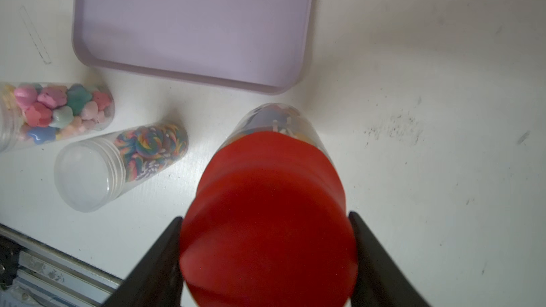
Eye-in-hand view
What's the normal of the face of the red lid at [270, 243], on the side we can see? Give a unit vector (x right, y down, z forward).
x=-0.09, y=0.09, z=-0.99
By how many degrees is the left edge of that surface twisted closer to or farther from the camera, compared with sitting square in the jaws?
Farther from the camera by 9°.
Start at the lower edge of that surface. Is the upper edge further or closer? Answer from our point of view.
Closer.
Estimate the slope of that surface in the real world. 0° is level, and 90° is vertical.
10°.
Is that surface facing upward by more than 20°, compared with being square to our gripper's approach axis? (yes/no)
Yes.
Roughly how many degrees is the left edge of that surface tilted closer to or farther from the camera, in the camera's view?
Farther from the camera by 6°.
